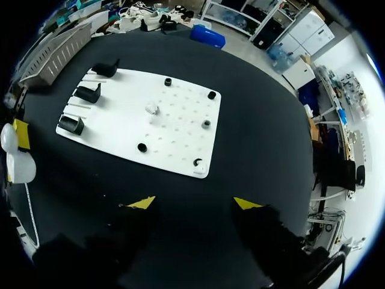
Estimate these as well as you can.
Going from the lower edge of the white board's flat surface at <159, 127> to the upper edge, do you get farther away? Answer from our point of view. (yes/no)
Yes
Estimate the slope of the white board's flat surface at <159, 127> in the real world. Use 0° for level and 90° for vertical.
1°
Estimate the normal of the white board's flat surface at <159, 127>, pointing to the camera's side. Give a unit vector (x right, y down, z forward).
[0.22, -0.23, -0.95]
